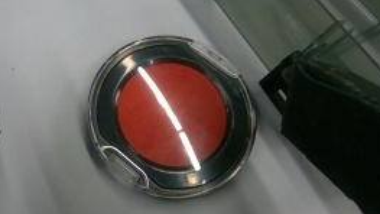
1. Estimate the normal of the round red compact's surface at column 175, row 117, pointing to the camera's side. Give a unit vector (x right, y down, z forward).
x=0.25, y=-0.30, z=-0.92
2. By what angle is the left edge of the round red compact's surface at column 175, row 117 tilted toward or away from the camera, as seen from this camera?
toward by 13°
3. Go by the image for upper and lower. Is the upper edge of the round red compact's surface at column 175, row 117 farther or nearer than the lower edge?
farther
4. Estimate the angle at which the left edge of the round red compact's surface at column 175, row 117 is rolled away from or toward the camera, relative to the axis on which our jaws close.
toward by 2°
